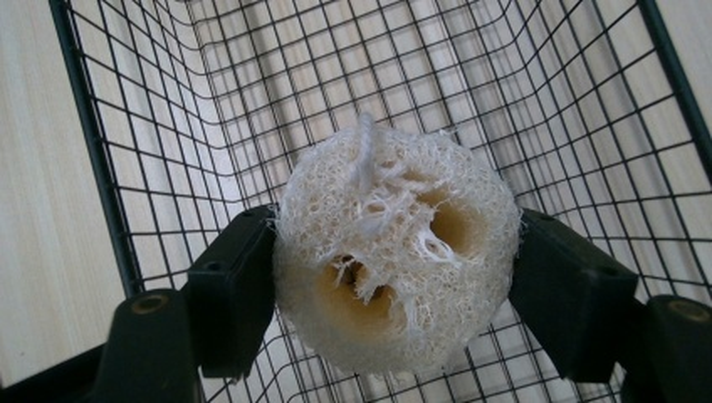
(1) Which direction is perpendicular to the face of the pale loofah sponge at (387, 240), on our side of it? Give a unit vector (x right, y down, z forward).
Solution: x=0.02, y=0.16, z=-0.99
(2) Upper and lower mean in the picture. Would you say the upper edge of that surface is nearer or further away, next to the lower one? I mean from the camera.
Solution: Nearer.
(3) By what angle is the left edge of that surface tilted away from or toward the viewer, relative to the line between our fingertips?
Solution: 1 degree toward.
